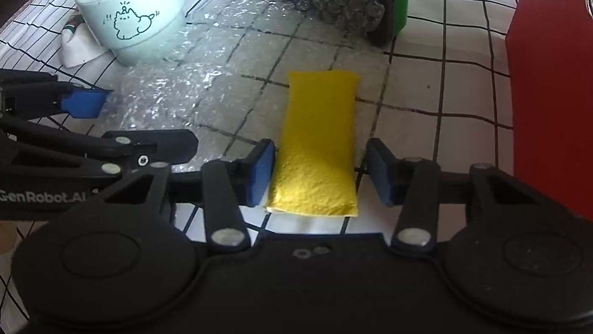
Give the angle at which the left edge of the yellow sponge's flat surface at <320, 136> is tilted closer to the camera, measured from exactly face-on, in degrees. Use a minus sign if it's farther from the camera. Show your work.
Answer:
Normal (right, down, forward): [-0.07, -0.47, -0.88]
Result: 0
